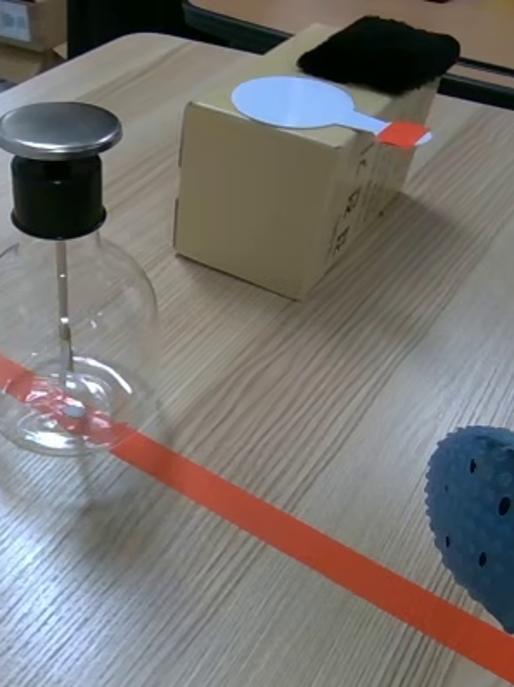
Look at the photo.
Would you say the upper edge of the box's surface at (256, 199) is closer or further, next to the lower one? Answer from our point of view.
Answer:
Closer.
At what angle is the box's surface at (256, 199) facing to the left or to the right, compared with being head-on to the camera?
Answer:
To the left by 28 deg.
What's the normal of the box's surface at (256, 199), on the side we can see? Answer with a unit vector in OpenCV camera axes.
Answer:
x=-0.44, y=0.52, z=-0.73
